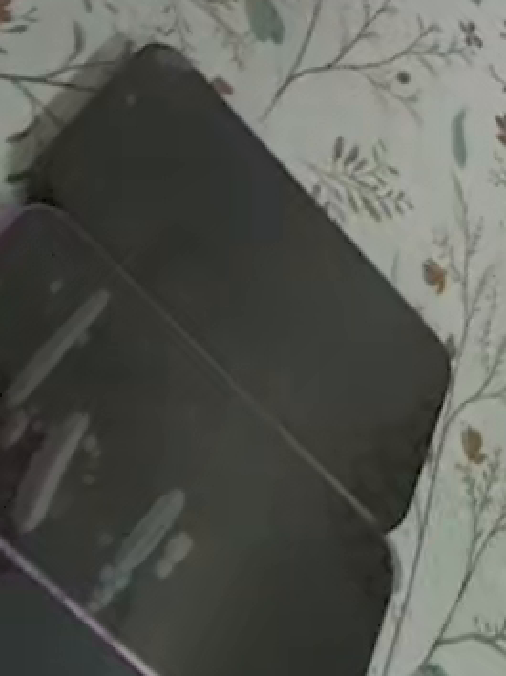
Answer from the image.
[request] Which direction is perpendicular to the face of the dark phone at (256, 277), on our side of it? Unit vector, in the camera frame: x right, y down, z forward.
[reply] [0.66, -0.39, -0.65]
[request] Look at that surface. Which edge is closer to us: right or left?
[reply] the left edge
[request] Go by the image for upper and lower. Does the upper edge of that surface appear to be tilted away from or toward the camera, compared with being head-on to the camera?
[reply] away
